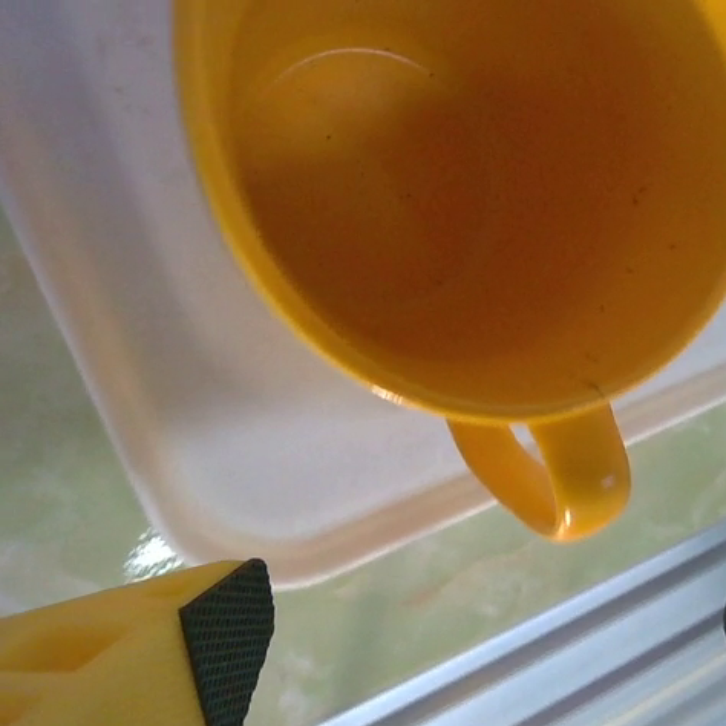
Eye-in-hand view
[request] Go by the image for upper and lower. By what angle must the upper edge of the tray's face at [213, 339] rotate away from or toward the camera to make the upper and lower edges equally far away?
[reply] Turn it 5 deg away from the camera.
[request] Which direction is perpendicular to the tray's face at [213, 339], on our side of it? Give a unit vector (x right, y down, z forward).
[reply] (0.21, 0.12, -0.97)
